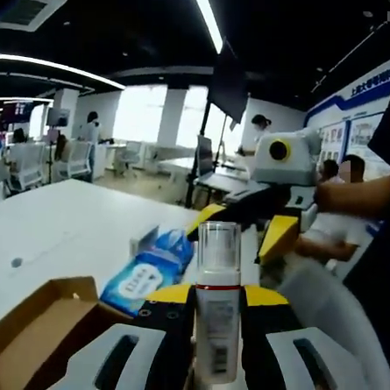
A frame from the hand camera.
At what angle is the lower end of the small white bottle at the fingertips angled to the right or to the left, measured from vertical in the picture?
left by 3°

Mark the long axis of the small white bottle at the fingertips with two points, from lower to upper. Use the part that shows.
[214, 383] and [221, 222]

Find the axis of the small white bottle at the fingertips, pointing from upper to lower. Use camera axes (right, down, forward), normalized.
x=-0.08, y=0.96, z=-0.29

